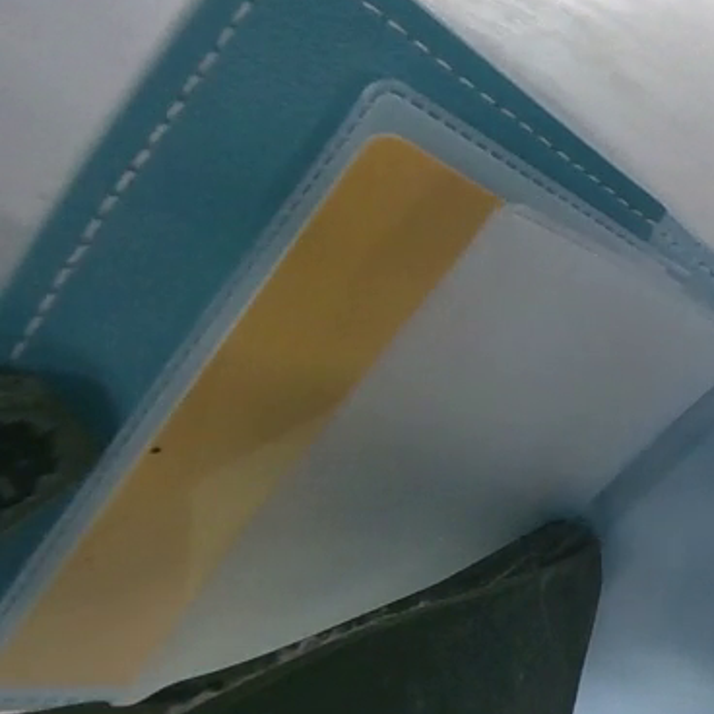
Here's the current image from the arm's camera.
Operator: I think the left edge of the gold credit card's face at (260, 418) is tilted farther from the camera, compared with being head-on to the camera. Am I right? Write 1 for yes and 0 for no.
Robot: 0
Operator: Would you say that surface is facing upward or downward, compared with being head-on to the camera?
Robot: down
